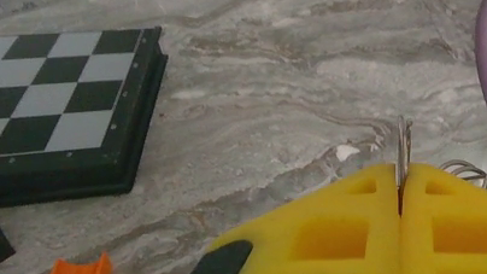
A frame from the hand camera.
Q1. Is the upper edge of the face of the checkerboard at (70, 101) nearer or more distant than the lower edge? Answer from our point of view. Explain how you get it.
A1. Normal (right, down, forward): x=-0.12, y=-0.65, z=-0.75
Result: More distant.

